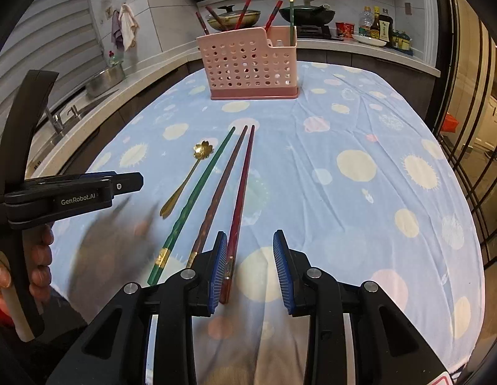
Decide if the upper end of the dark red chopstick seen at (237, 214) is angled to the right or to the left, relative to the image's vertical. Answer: to the right
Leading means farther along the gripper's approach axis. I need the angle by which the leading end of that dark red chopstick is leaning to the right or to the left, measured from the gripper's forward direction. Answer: 7° to the right
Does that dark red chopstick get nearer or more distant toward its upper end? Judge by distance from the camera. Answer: more distant
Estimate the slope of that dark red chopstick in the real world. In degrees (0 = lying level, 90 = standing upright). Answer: 1°
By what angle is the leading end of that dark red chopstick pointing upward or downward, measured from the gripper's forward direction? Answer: 35° upward
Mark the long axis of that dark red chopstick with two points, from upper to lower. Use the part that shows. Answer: (253, 125) and (223, 303)
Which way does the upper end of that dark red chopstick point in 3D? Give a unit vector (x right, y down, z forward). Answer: x=0.11, y=-0.77, z=0.63
